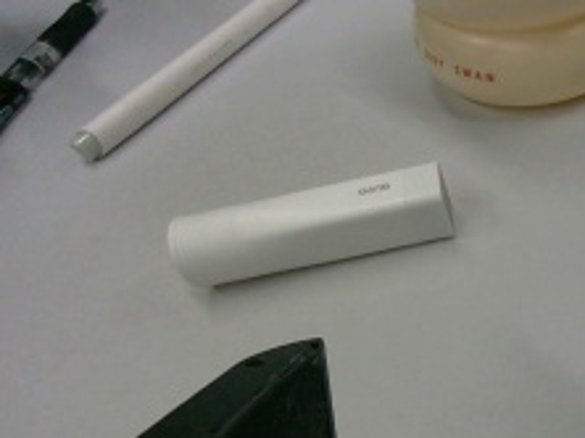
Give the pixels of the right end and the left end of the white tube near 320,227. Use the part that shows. 449,203 and 171,255
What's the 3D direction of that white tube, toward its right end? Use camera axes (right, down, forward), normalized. (0.92, -0.21, -0.34)
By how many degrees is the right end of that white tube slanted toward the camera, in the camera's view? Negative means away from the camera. 19
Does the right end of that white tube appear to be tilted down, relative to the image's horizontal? no
